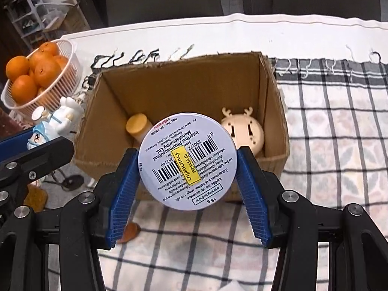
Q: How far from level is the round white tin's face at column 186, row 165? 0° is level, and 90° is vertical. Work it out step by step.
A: Normal (right, down, forward): x=-0.01, y=-0.02, z=-1.00
Up: x=-0.18, y=-0.44, z=-0.88
Result: 27 deg
